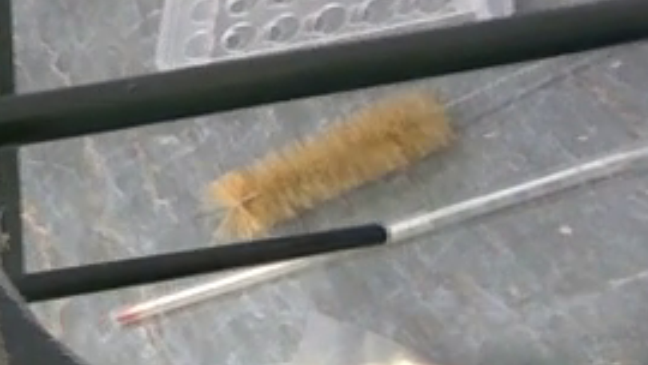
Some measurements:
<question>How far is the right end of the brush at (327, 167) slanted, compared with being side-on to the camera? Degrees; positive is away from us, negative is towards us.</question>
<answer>-6</answer>
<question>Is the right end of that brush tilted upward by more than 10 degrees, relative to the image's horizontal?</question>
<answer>yes</answer>
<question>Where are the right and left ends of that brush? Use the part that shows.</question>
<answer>(445, 110) and (217, 220)</answer>
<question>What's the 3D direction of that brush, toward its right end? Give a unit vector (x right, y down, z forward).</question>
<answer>[0.88, -0.45, -0.11]</answer>
